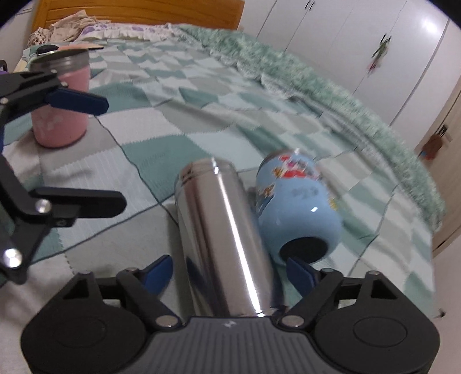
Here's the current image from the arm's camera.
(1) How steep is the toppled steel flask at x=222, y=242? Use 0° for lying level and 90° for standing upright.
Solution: 2°
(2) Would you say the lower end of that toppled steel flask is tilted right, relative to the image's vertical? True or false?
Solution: true
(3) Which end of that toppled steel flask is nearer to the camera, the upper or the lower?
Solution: the lower end
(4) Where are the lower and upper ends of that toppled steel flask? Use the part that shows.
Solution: x=249, y=323 and x=197, y=160
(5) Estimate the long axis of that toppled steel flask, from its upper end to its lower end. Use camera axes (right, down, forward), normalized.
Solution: x=0.29, y=0.73, z=-0.61
